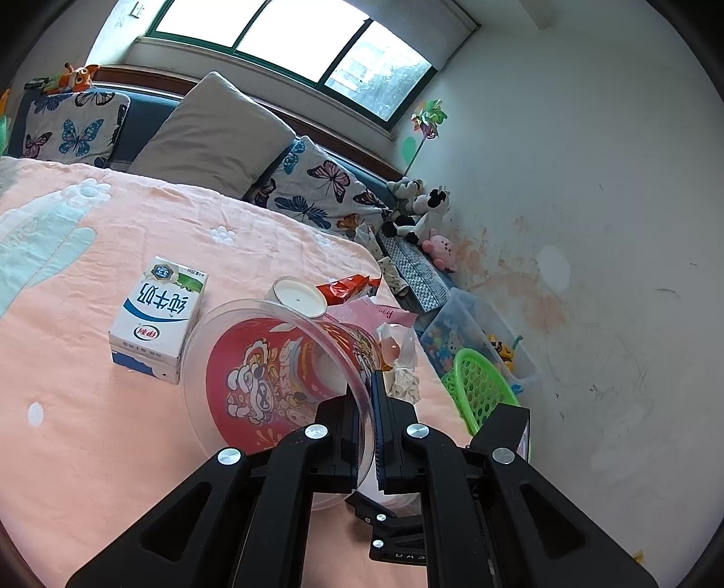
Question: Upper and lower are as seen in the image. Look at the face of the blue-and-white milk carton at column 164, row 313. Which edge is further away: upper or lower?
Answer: upper

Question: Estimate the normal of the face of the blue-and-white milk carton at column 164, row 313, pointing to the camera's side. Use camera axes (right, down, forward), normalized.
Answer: x=0.51, y=-0.71, z=-0.48

